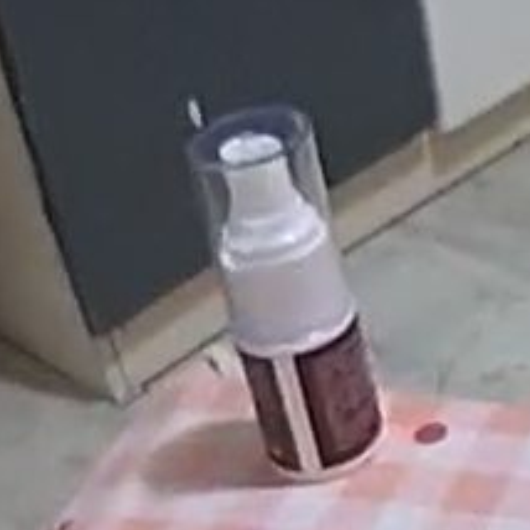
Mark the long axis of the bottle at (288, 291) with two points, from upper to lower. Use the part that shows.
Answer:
(245, 109) and (334, 473)
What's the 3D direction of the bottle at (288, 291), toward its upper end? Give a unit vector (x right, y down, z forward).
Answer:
x=-0.24, y=-0.91, z=-0.33
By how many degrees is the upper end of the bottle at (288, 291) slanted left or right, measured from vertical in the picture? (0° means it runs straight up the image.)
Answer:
14° left.
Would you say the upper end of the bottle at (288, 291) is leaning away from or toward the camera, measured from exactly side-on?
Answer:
Toward.
